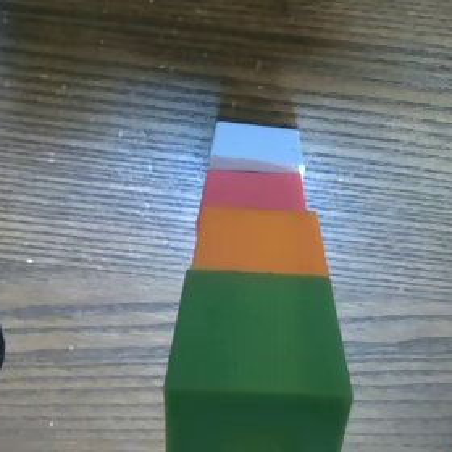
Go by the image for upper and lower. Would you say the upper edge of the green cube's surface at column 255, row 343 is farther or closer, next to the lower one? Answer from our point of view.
Farther.
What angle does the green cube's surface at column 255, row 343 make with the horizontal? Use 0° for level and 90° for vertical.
84 deg.
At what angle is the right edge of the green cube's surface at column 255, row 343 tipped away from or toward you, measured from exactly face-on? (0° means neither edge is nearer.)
Away by 5 deg.
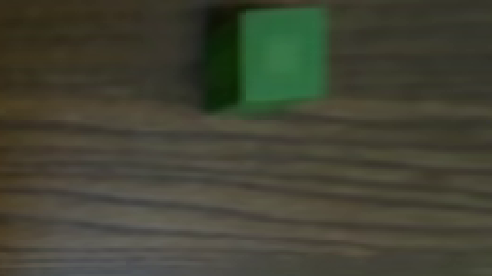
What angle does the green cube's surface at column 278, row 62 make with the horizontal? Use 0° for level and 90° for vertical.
1 deg.
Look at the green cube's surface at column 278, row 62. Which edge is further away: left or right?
Right.
